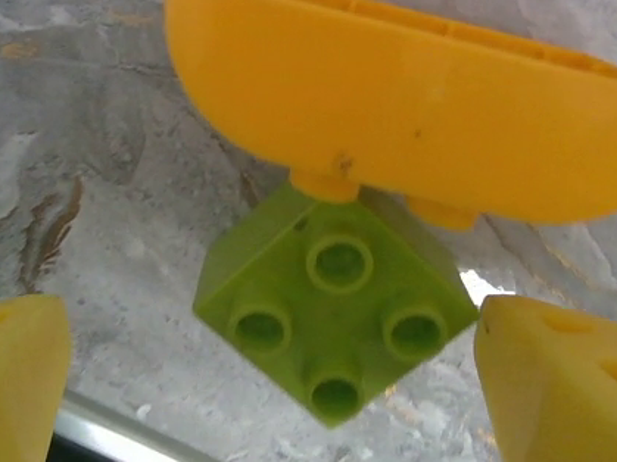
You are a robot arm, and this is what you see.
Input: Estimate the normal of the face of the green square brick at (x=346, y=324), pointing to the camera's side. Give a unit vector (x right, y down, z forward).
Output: (0.00, 0.44, -0.90)
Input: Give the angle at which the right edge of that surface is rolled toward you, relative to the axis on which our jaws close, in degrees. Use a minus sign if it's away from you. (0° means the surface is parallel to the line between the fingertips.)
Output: 3
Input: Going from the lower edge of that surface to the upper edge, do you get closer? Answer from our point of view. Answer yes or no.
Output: Yes
